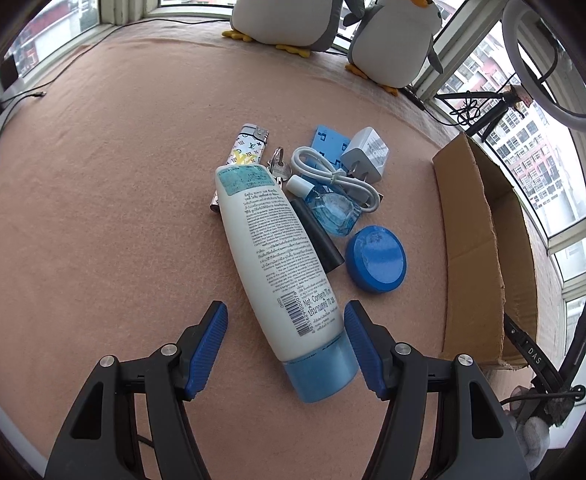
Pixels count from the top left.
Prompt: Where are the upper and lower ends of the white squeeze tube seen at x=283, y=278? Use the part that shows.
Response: x=235, y=160 and x=334, y=393

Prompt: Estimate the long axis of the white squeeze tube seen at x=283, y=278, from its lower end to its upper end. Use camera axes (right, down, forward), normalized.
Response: x=-0.39, y=-0.90, z=0.20

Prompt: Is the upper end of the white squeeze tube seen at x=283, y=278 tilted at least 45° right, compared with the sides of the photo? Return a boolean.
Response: False

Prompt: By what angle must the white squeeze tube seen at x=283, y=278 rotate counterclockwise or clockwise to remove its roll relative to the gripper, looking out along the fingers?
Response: Turn it clockwise by 26°.

